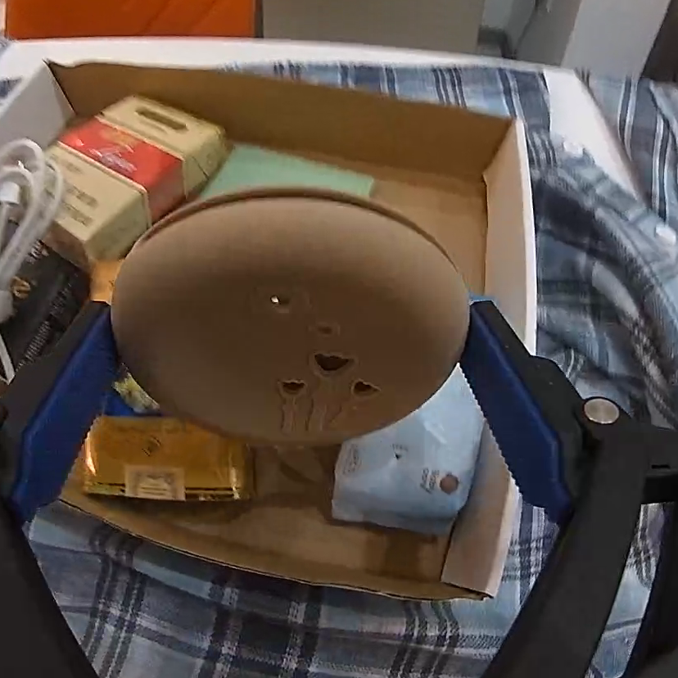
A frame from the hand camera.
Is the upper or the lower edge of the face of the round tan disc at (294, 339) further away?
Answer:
Lower
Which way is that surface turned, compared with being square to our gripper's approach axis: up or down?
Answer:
Down
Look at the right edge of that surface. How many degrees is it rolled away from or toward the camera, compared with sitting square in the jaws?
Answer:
Toward by 3°
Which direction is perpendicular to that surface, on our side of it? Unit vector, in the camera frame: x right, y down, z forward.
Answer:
(0.03, 0.72, -0.69)
